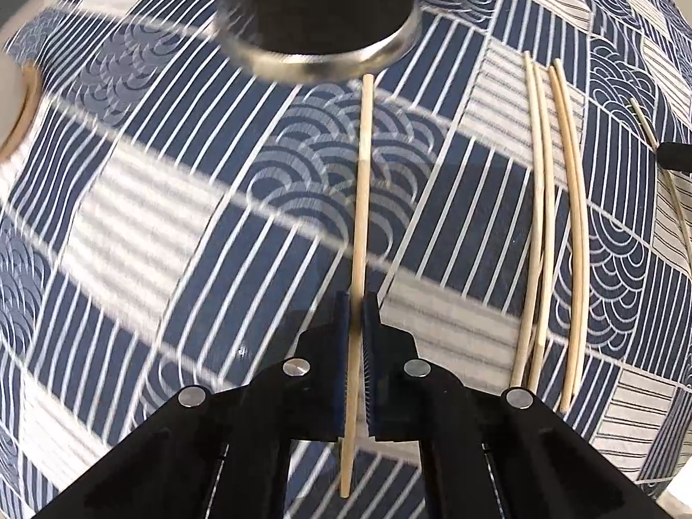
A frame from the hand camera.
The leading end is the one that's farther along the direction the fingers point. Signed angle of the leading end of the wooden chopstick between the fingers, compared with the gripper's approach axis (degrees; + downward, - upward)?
-62
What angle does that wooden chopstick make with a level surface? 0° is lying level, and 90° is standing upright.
0°.
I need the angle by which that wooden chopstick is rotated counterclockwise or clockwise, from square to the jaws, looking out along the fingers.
Clockwise by 3°.
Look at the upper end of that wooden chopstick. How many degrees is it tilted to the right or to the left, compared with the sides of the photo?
To the right by 3°.
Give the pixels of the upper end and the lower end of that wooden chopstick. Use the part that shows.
(367, 74) and (345, 498)
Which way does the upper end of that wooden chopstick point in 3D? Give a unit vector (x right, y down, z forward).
x=0.05, y=-0.99, z=0.11
